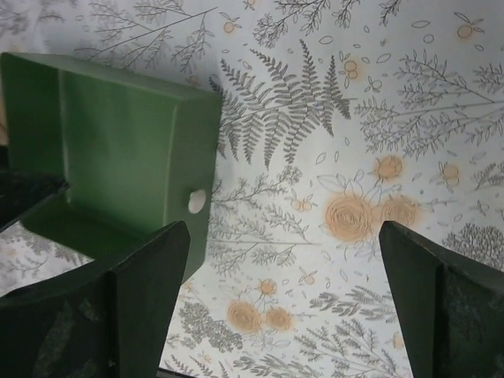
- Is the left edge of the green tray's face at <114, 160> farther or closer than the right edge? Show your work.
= Normal (right, down, forward): (-0.43, 0.31, -0.85)
Result: Farther
